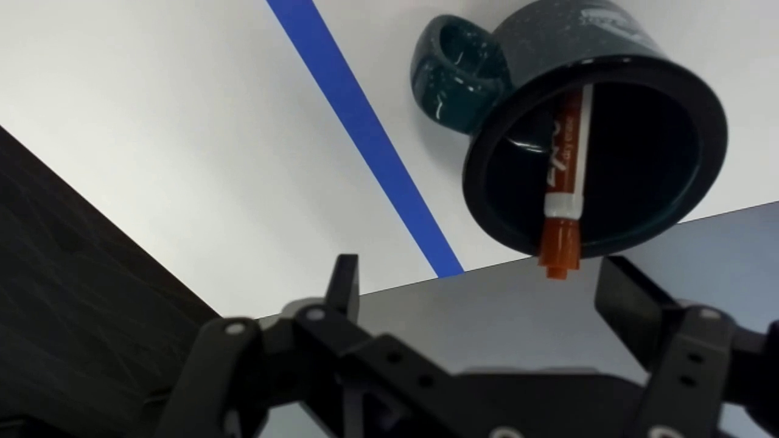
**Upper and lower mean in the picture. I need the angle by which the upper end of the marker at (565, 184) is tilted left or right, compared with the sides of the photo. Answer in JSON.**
{"direction": "right", "degrees": 6}

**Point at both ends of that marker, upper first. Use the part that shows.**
(575, 84) and (555, 279)

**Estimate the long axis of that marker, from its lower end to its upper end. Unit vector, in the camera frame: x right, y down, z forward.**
x=0.12, y=-0.99, z=0.05

